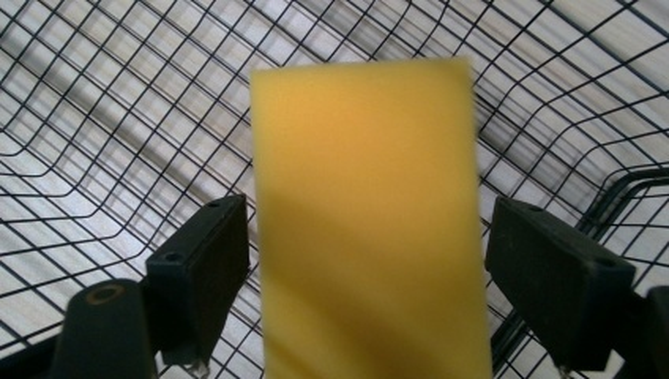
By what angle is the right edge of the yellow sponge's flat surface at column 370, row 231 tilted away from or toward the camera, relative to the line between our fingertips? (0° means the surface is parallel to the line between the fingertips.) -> toward the camera by 3 deg
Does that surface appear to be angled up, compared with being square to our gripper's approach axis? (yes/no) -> yes
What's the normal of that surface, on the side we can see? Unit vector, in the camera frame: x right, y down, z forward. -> (-0.04, -0.05, -1.00)
